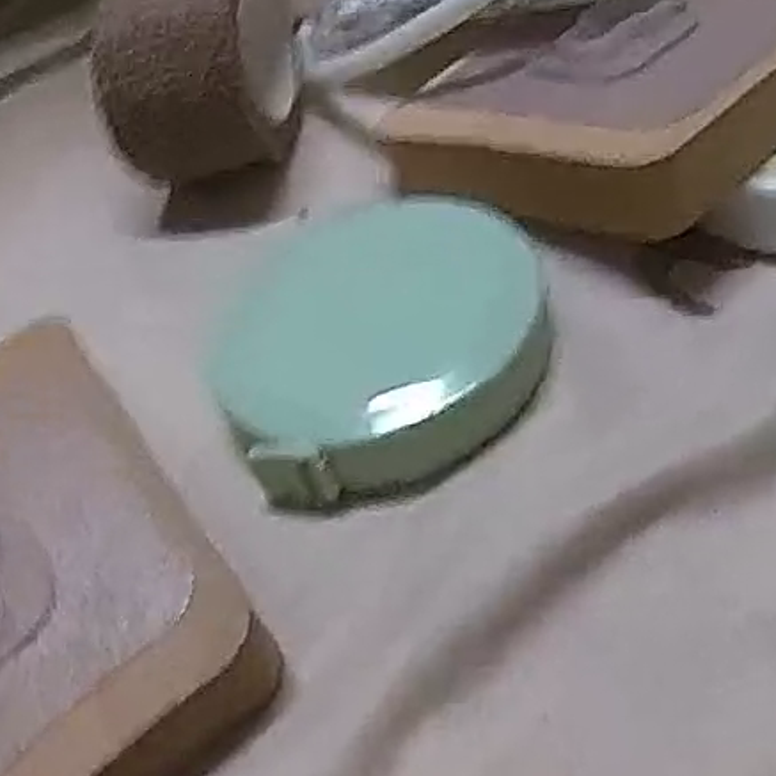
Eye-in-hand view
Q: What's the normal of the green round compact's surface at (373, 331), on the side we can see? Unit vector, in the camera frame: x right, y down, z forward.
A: x=-0.23, y=-0.62, z=-0.75
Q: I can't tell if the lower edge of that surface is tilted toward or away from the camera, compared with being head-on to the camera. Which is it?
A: toward the camera
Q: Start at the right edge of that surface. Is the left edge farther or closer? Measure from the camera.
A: farther
